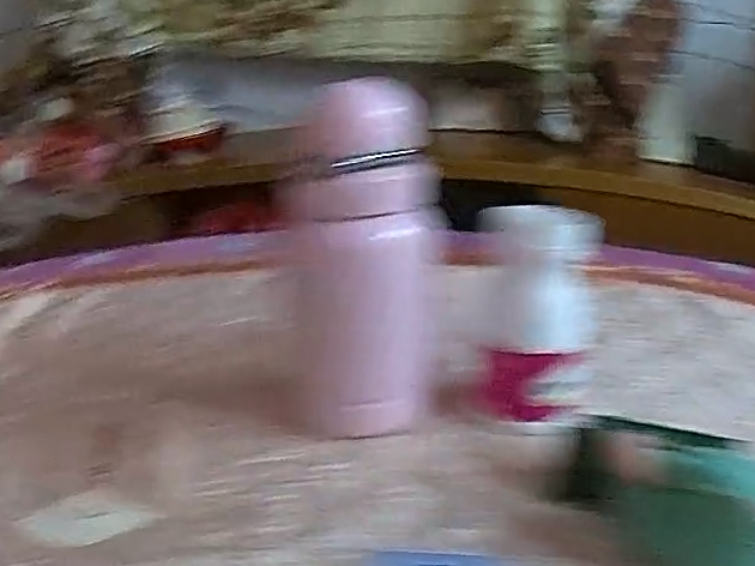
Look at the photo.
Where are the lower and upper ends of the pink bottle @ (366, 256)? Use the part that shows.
(369, 436) and (366, 79)

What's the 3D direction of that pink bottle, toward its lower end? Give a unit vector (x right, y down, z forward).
[0.01, 0.96, 0.27]

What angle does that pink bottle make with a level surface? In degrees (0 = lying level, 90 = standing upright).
86 degrees

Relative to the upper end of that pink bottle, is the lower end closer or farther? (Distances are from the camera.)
farther

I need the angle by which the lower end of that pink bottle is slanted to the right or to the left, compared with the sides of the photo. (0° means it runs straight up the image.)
0 degrees

